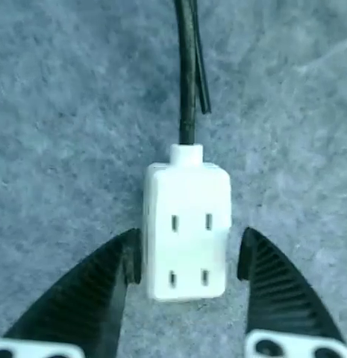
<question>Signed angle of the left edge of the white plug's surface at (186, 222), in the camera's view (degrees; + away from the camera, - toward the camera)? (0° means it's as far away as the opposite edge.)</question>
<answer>-9</answer>
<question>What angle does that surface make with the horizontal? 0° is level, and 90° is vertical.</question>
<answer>5°</answer>
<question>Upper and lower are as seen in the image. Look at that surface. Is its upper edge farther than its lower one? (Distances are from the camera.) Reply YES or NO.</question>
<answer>NO</answer>
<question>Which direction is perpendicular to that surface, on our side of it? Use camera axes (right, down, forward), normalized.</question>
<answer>x=0.11, y=0.11, z=-0.99</answer>
